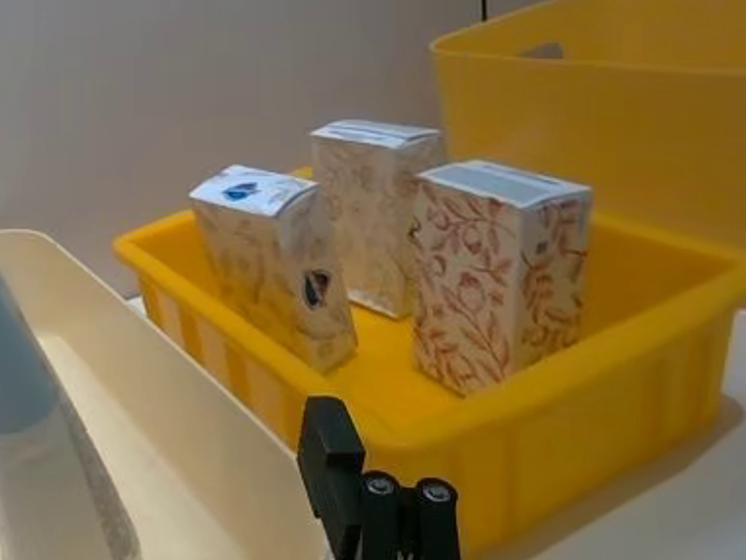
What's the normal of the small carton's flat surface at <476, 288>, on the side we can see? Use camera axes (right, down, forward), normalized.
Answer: [-0.79, 0.25, -0.55]
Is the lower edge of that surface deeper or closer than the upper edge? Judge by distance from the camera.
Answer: Deeper
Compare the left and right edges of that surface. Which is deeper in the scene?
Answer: The left edge
